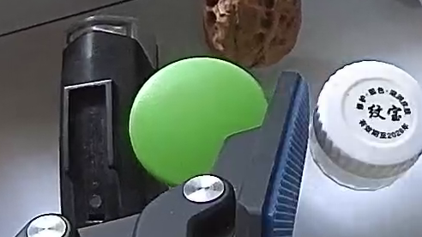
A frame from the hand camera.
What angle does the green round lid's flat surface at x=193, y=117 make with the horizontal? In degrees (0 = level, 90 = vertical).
3 deg
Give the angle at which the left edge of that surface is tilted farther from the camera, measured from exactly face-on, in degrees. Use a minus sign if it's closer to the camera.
7
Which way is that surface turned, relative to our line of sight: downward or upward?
Up
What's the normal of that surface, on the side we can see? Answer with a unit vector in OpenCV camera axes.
x=-0.09, y=-0.36, z=-0.93
